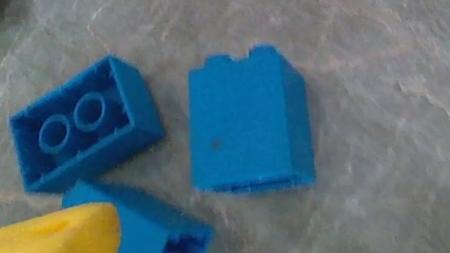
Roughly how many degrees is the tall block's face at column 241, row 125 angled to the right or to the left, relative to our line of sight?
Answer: 23 deg to the left
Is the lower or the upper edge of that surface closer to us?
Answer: The lower edge
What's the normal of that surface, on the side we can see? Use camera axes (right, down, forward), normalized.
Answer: x=-0.41, y=-0.19, z=-0.89
